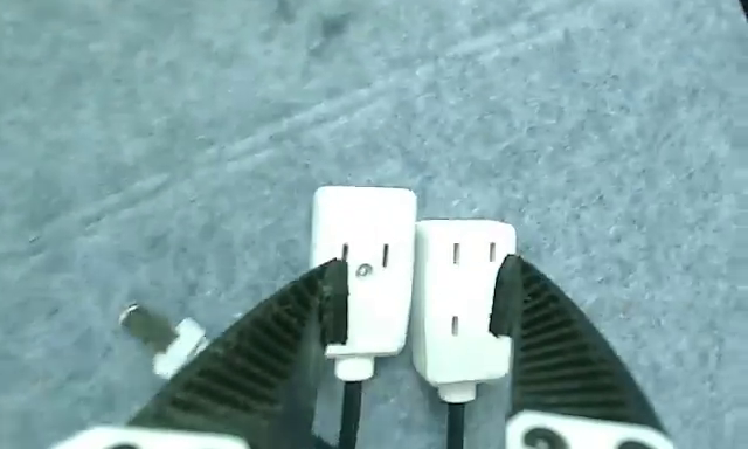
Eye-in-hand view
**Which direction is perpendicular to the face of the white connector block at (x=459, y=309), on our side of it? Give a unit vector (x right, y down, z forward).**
x=0.17, y=0.10, z=-0.98

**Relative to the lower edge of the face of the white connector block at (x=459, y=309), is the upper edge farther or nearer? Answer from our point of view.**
nearer

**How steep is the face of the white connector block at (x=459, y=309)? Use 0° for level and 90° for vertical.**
3 degrees

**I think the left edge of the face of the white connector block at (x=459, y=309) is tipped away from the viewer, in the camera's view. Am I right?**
no

